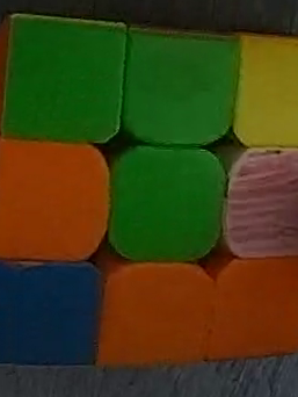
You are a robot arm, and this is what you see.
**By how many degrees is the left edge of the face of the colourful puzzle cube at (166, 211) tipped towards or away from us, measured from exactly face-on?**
Towards us by 14°.

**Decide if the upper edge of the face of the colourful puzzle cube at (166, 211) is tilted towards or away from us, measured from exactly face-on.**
Towards us.

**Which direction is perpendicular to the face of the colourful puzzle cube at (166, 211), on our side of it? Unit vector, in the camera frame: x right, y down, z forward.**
(0.21, 0.21, -0.95)

